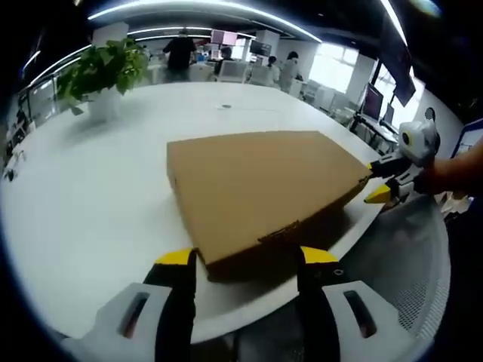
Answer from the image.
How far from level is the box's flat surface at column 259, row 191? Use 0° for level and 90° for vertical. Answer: 2°.
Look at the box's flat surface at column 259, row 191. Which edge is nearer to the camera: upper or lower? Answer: Lower.
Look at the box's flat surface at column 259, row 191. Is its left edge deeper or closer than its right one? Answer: Closer.
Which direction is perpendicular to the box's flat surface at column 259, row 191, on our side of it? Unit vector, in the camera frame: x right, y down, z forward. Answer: [0.14, -0.71, -0.69]
